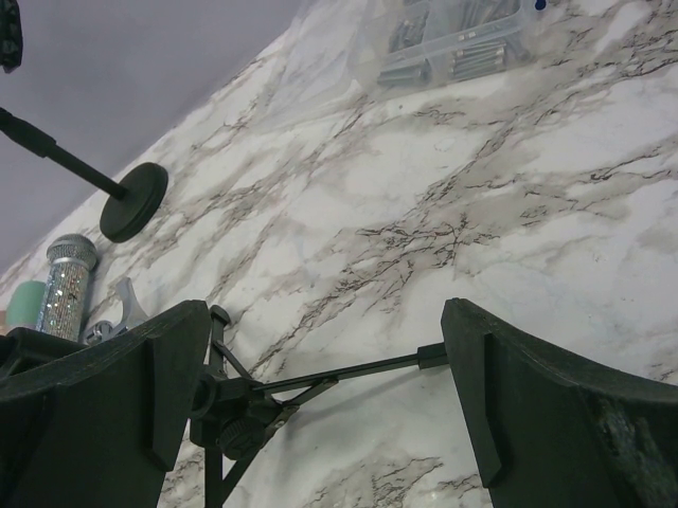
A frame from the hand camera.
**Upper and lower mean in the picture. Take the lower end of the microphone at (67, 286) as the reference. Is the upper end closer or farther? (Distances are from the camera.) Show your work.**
Ends: upper (77, 234); lower (56, 340)
Axis, lower to upper (right, down, forward): (-0.20, -0.80, 0.57)
Result: farther

